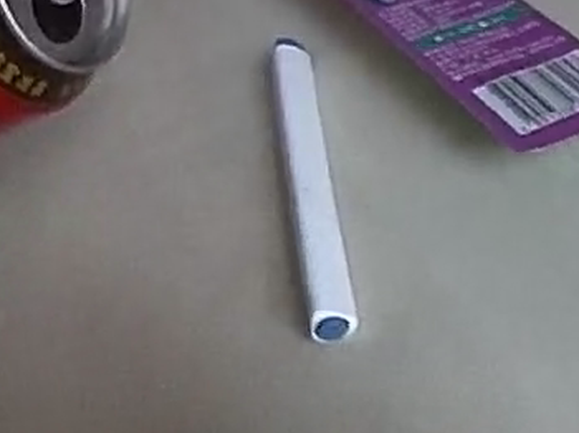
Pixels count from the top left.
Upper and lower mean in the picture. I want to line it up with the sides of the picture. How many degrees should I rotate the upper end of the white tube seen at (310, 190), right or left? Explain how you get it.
Ends: upper (288, 38); lower (337, 342)
Result: Turn it 9° right
